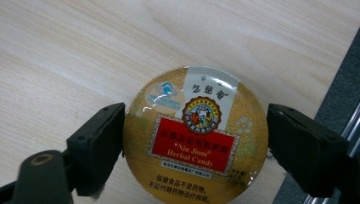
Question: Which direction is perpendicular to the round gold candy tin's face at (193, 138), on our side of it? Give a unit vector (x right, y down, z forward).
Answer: [0.00, 0.07, -1.00]

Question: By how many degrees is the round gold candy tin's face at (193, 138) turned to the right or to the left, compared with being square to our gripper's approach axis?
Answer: 0°

